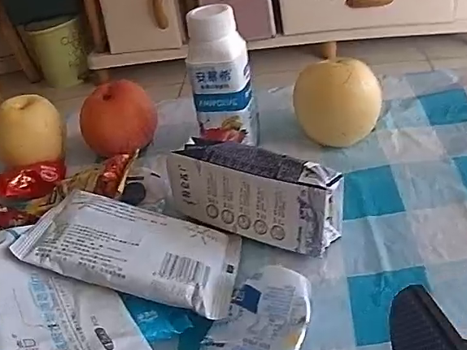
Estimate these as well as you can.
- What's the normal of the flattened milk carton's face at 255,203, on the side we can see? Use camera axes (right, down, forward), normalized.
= x=-0.55, y=0.37, z=-0.75
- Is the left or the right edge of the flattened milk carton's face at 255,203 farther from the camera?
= the left edge
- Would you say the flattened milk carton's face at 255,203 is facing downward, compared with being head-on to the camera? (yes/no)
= yes
